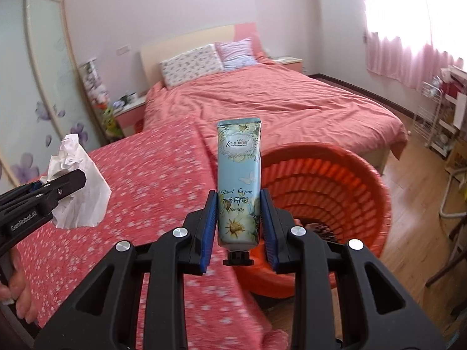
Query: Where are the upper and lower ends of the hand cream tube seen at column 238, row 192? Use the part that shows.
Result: column 239, row 117 and column 238, row 265
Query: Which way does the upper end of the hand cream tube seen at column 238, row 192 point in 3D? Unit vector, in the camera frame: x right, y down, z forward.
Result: [0.02, -0.92, 0.40]
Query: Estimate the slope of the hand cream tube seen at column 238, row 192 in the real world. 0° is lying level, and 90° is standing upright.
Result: 22 deg
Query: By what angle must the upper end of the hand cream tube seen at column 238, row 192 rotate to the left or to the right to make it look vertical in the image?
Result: 0 deg
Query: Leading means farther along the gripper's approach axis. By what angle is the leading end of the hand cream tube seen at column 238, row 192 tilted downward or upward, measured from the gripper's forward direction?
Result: 44 deg upward
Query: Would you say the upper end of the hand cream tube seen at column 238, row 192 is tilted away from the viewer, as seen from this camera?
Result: Yes
